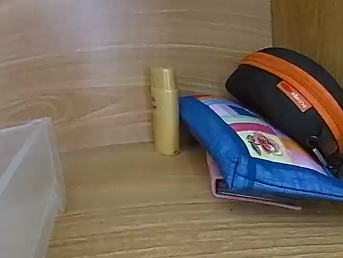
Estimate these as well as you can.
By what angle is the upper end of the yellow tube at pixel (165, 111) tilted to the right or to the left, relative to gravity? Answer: 1 degree to the left.
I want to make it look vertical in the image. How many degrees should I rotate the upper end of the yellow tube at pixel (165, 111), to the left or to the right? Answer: Turn it 4 degrees to the right.
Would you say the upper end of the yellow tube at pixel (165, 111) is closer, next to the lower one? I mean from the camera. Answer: Yep.
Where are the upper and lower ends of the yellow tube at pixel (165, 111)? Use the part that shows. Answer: (161, 67) and (167, 155)
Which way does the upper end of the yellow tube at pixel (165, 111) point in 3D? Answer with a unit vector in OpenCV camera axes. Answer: (-0.02, -0.95, -0.30)
